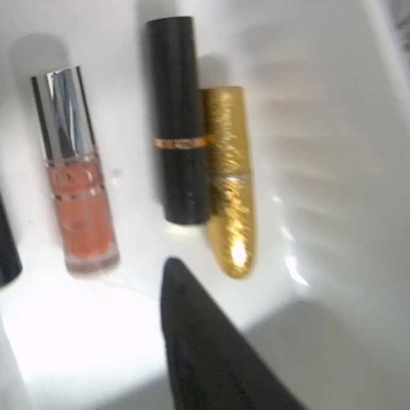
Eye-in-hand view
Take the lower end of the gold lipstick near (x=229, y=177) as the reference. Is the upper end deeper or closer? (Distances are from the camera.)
Closer
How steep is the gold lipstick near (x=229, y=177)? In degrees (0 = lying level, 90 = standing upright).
1°
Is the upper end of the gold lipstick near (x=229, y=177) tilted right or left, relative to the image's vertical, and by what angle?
Left by 4°
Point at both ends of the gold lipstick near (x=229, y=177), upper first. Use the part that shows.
(x=223, y=86) and (x=236, y=278)
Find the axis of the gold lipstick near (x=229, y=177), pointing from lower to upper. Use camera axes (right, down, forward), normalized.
[-0.01, -0.96, -0.27]
